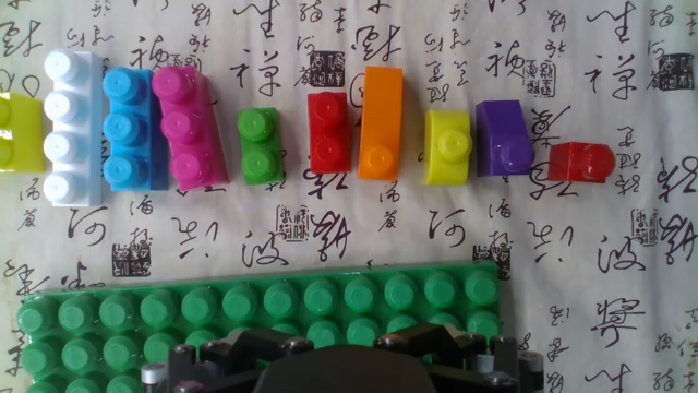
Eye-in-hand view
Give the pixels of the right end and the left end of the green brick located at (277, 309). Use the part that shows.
(499, 284) and (17, 338)
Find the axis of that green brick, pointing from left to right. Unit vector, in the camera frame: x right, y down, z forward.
[0.99, -0.11, 0.00]
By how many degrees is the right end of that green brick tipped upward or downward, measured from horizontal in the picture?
6 degrees up
